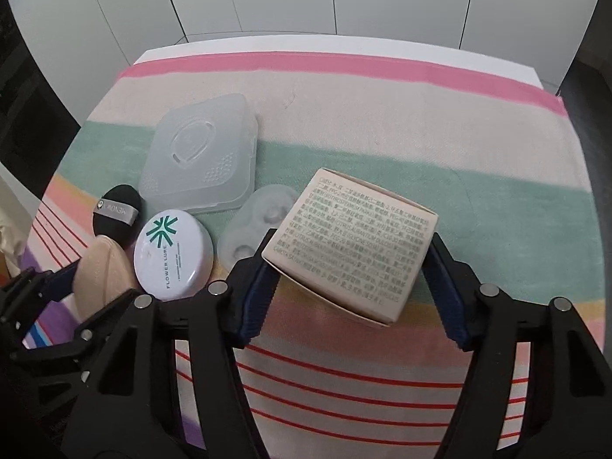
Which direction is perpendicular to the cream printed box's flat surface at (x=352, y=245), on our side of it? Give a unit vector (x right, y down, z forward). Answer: [-0.16, -0.36, -0.92]
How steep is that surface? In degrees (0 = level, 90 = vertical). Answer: 1°
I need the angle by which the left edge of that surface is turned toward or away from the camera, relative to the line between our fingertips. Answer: 1° away
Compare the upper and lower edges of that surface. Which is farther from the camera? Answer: upper
